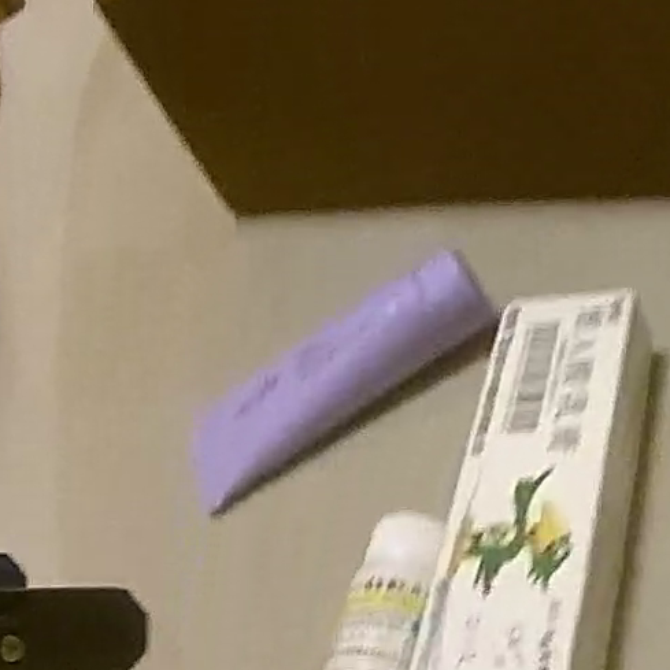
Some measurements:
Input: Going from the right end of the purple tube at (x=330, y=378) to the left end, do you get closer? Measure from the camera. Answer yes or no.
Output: no
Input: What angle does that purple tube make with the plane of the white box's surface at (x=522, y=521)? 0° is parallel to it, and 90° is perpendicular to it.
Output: 9 deg
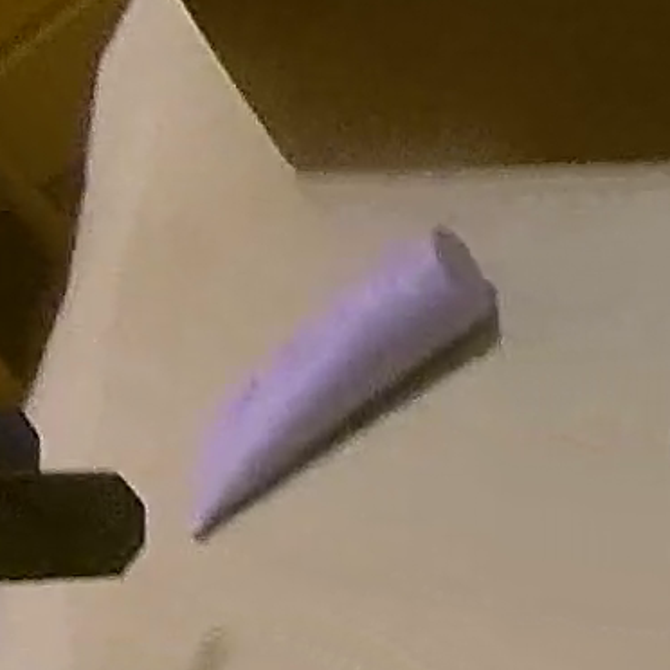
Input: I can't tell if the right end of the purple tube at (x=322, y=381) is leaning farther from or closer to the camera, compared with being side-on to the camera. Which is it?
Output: closer to the camera
